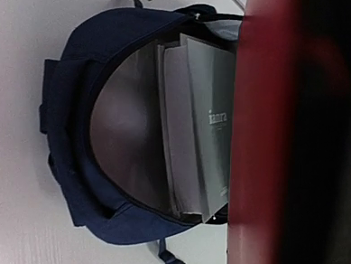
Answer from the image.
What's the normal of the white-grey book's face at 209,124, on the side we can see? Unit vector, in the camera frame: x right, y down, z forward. (0.76, -0.02, -0.65)
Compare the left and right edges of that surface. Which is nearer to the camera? the left edge
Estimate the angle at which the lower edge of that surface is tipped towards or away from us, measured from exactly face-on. 3 deg towards us
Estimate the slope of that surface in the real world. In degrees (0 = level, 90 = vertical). 3 deg
